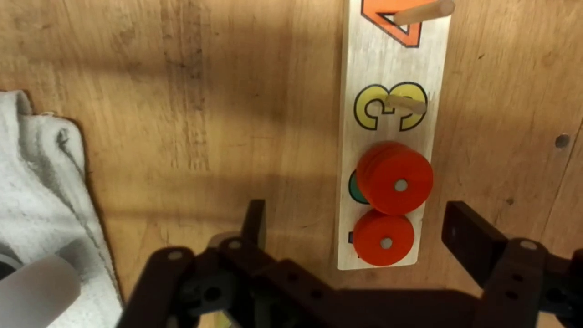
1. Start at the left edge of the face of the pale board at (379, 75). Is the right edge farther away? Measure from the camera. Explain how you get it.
Normal (right, down, forward): [0.11, 0.31, -0.94]
Result: Yes
